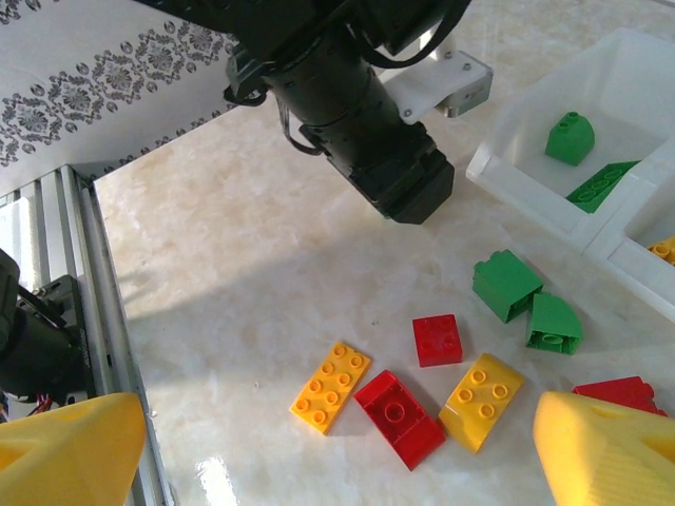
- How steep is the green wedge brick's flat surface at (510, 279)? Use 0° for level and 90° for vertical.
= 1°
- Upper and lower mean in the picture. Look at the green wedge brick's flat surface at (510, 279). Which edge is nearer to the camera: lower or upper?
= lower
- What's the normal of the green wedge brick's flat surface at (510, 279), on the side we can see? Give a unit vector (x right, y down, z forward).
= x=-0.23, y=-0.57, z=-0.79
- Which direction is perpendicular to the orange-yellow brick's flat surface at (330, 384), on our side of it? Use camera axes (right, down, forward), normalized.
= x=-0.18, y=-0.56, z=-0.81
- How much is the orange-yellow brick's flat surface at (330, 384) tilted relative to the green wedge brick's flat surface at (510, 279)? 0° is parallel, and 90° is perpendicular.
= 3°
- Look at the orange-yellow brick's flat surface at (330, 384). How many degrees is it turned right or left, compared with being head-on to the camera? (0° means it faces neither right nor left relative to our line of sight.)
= 12° left
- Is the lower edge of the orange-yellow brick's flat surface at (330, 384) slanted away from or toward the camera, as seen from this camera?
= toward
